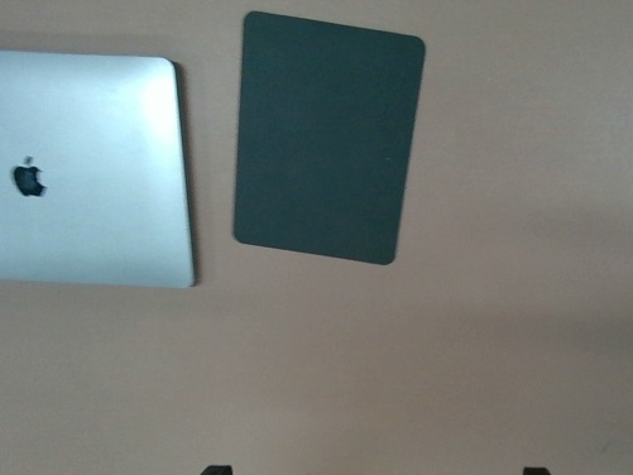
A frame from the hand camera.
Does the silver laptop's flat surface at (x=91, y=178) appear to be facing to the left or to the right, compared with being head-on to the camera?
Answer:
to the left
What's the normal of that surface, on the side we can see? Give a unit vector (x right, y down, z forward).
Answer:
(-0.22, 0.17, -0.96)
